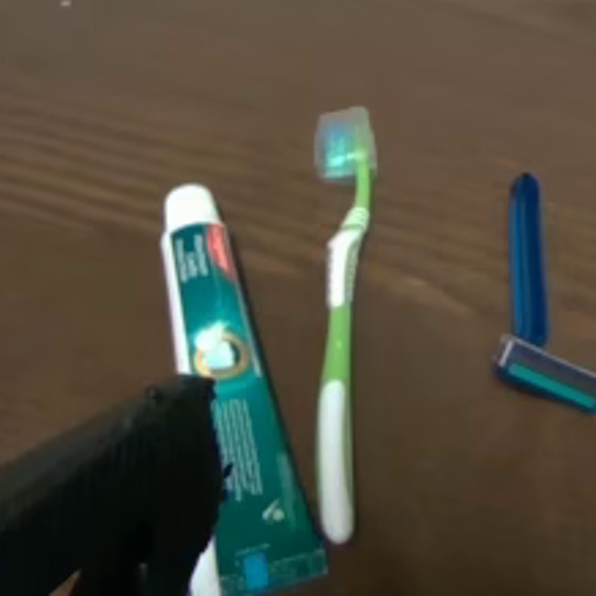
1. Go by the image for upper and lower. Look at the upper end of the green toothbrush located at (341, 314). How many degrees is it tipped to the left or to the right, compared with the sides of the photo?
4 degrees to the right
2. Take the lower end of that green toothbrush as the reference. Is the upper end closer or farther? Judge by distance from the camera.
farther
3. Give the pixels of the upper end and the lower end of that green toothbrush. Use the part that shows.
(356, 107) and (325, 544)
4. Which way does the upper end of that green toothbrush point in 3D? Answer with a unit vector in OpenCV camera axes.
[0.06, -0.72, 0.69]
